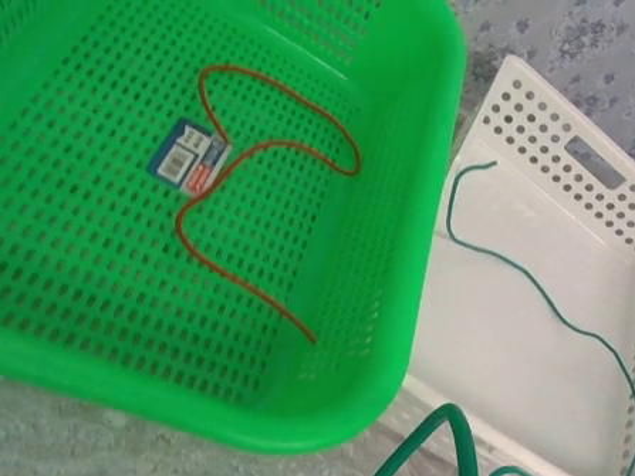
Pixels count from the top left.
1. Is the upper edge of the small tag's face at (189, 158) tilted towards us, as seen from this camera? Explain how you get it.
Normal (right, down, forward): [0.34, -0.52, -0.78]
Result: No.
